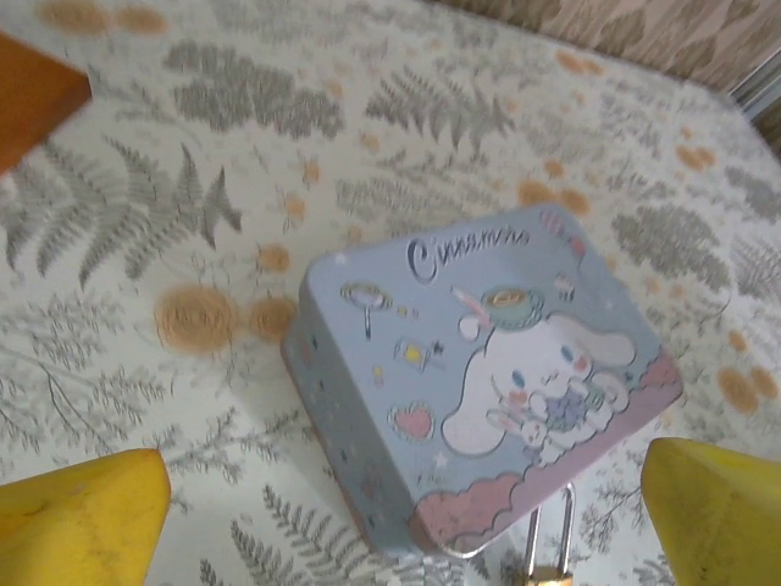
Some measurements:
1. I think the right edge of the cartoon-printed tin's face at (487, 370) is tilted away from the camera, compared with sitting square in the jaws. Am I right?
Yep
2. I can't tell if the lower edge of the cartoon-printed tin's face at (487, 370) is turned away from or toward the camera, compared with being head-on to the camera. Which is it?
Toward the camera
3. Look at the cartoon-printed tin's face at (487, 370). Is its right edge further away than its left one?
Yep
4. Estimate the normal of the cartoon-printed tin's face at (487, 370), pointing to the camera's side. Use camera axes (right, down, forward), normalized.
[0.36, -0.48, -0.80]
